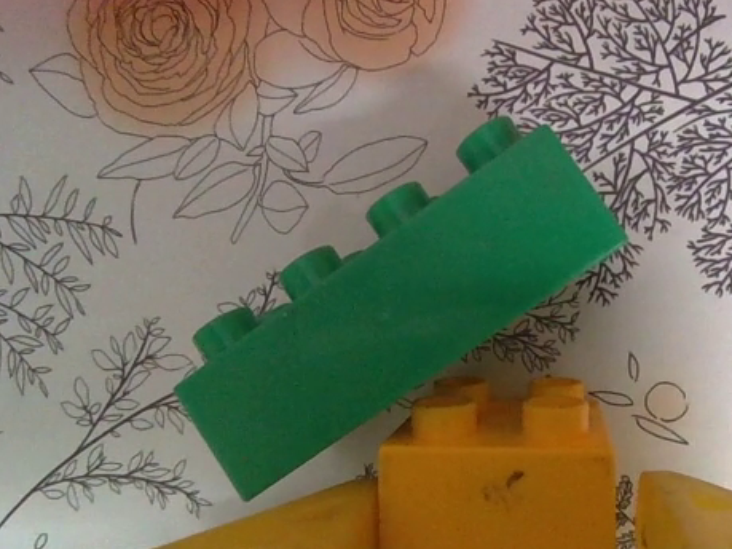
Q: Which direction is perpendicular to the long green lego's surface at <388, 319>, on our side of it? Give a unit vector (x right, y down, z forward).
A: (-0.29, 0.02, -0.96)
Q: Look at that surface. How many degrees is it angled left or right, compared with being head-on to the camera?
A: 15 deg left
